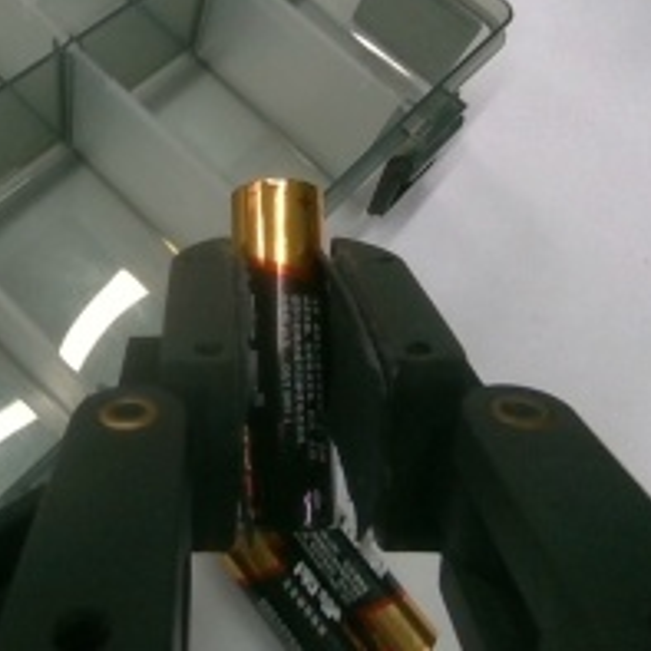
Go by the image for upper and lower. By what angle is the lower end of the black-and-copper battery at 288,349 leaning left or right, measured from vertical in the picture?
Right by 3 degrees
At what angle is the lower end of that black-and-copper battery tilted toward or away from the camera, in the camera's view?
Toward the camera by 7 degrees
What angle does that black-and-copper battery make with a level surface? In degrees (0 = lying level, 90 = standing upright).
7 degrees
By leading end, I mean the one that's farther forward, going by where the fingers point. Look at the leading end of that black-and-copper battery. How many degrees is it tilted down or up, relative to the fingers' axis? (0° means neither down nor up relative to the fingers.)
Up by 58 degrees
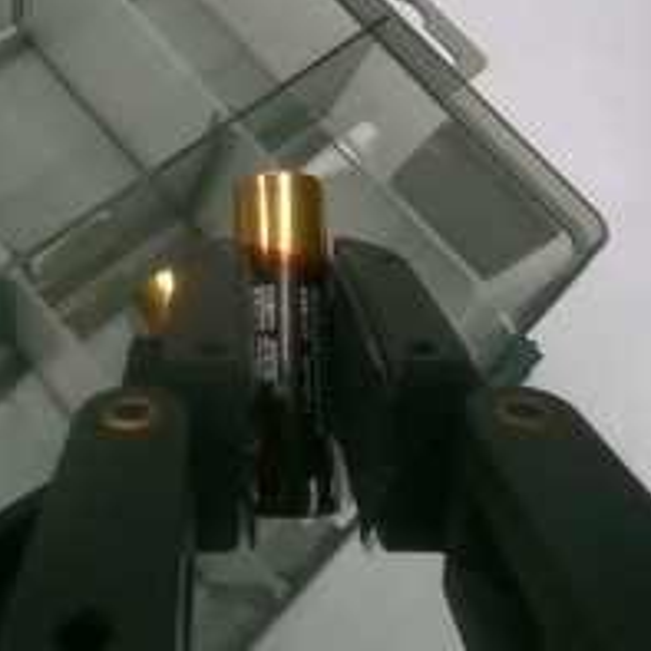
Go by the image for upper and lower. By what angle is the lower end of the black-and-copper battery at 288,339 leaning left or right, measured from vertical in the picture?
Right by 3 degrees
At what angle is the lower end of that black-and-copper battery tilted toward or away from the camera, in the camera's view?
0 degrees
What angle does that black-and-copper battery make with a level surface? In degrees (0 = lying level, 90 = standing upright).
15 degrees
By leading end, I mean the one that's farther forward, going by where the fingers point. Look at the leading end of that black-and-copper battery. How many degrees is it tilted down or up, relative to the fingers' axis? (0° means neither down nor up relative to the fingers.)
Up by 66 degrees
